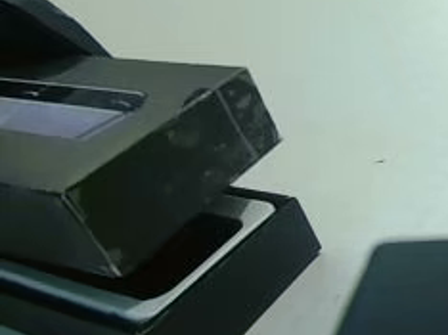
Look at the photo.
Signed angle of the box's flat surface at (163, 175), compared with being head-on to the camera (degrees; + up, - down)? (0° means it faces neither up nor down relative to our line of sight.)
-10
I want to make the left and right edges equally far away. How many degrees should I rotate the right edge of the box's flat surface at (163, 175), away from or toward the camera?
turn it toward the camera by 37 degrees
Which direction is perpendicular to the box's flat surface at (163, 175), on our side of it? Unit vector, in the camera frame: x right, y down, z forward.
(0.65, 0.13, -0.75)
